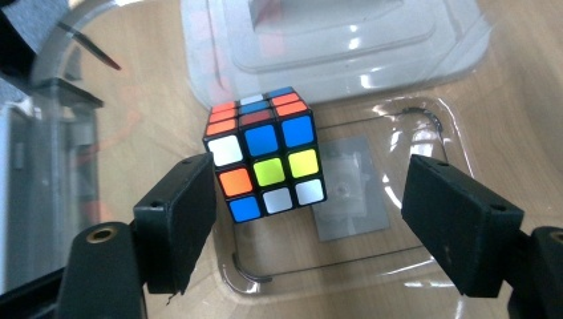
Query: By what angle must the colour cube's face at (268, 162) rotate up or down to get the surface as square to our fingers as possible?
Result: Turn it up by 8 degrees
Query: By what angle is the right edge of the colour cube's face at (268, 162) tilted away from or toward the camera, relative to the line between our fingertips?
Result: Away from the camera by 7 degrees
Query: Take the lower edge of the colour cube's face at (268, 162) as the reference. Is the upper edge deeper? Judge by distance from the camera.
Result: No
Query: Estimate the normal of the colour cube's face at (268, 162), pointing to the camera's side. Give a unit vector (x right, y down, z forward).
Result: x=0.12, y=0.43, z=-0.89
